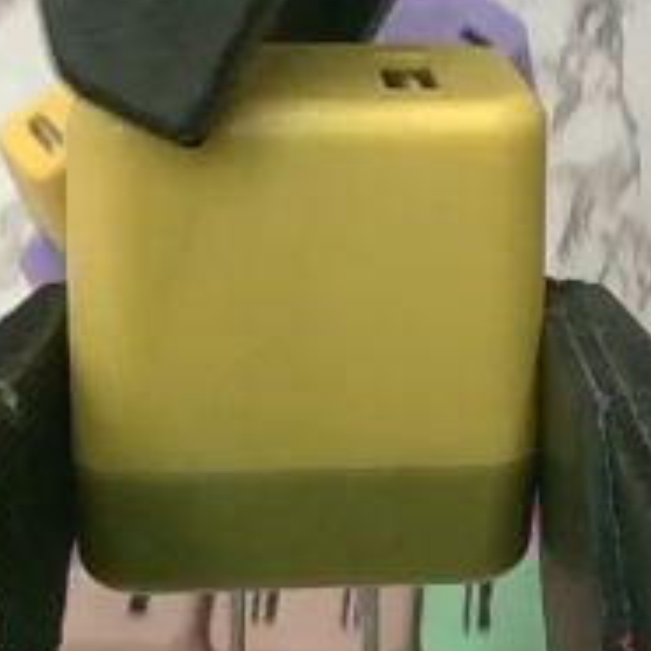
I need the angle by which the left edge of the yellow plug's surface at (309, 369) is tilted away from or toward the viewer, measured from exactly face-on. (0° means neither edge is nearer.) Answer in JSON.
{"direction": "toward", "degrees": 1}
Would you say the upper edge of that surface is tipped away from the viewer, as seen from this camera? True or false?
false
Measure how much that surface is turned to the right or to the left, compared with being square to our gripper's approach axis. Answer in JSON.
{"direction": "right", "degrees": 4}
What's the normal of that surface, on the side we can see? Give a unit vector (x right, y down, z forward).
[0.03, 0.36, -0.93]
